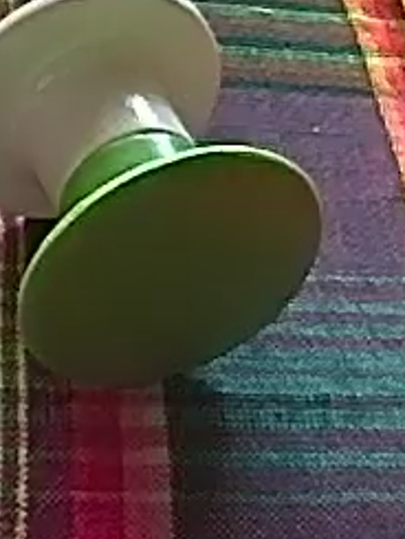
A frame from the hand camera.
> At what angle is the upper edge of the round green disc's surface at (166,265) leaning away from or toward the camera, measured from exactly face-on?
Toward by 44 degrees.
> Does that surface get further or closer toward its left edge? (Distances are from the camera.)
Closer.
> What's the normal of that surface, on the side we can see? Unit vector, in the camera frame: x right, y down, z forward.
(0.35, 0.66, -0.67)
